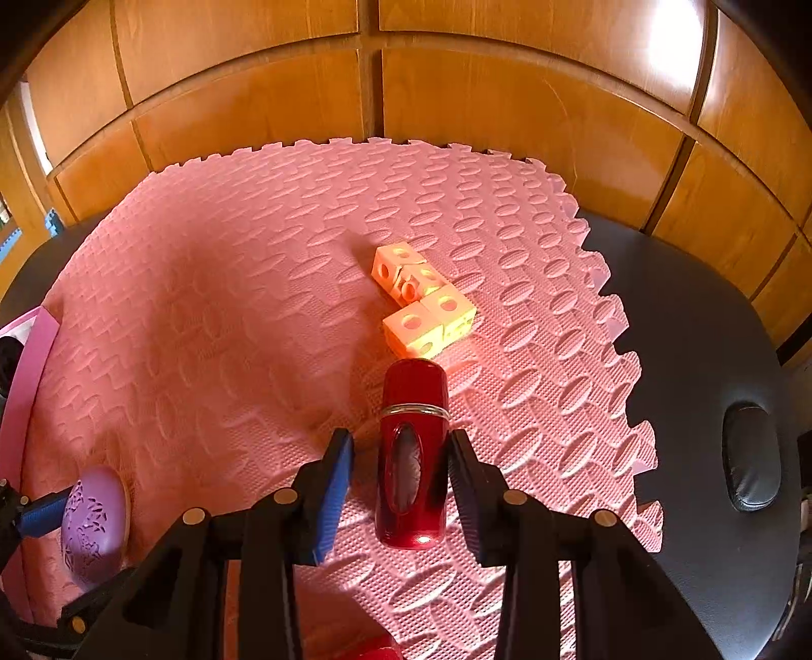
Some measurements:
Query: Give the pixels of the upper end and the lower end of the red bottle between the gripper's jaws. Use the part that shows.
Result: (x=416, y=359) and (x=410, y=549)
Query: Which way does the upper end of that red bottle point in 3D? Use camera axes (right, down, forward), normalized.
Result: x=0.03, y=-0.88, z=0.48
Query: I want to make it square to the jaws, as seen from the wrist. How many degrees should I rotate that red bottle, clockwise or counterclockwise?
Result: turn it counterclockwise by 3 deg
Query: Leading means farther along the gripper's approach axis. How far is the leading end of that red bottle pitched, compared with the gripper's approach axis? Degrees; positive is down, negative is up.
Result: -51
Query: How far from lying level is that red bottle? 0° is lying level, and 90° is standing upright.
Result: 7 deg
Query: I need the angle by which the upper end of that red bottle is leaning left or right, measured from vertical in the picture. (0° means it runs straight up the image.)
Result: right by 2 deg
